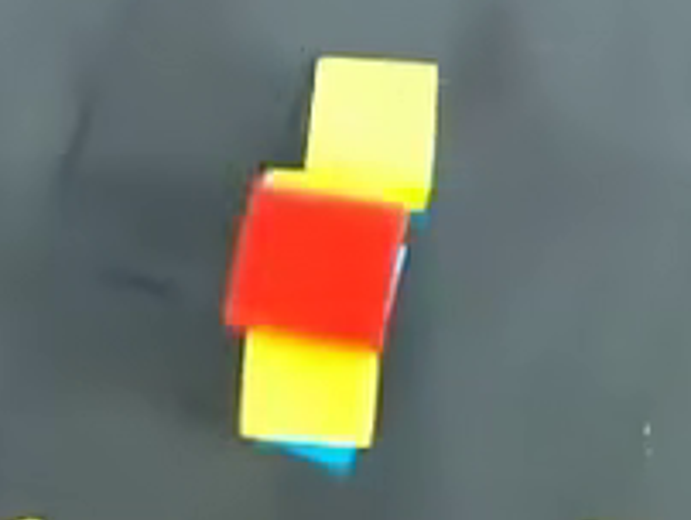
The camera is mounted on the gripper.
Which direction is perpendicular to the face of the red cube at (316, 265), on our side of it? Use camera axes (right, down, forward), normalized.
(-0.03, -0.19, -0.98)
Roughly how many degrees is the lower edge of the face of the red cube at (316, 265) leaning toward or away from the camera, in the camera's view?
toward by 11 degrees
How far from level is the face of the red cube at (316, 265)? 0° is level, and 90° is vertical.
2 degrees
